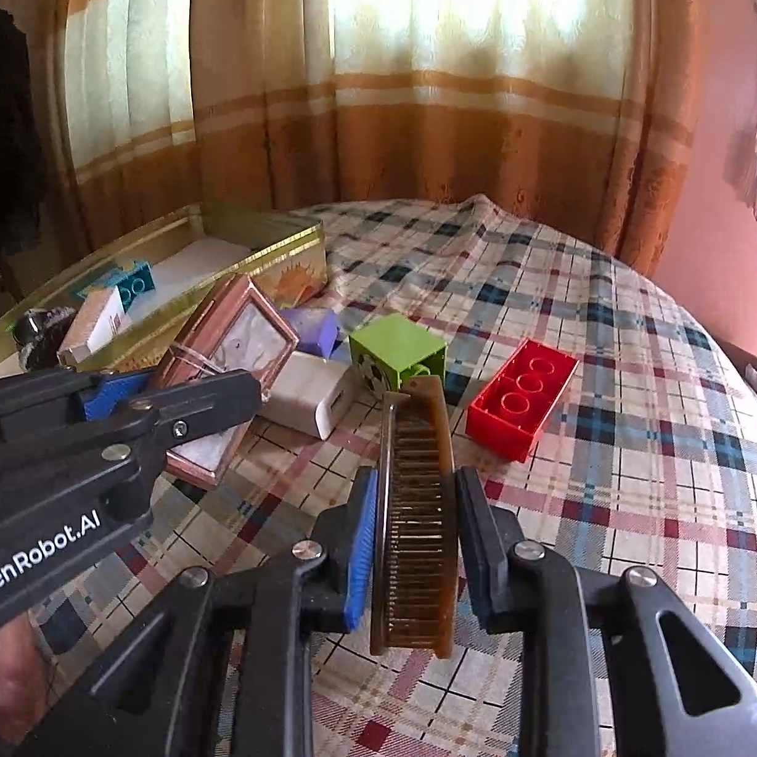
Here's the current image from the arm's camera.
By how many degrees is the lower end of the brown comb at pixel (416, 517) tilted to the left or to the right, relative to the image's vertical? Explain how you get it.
Ends: lower (411, 657); upper (420, 374)
Result: Left by 2°

